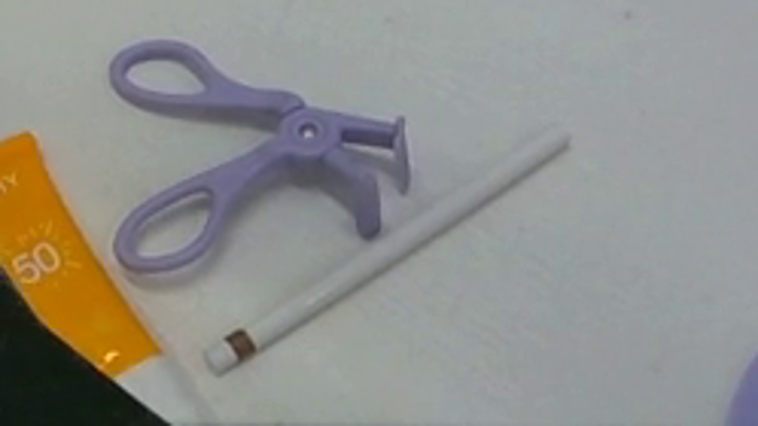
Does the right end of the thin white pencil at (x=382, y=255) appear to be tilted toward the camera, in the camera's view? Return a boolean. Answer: False
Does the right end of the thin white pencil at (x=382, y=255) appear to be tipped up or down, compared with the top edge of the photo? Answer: Up
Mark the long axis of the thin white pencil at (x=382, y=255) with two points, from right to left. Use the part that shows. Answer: (x=565, y=133) and (x=211, y=368)
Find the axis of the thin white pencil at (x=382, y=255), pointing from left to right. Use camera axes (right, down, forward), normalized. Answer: (0.77, -0.55, 0.32)
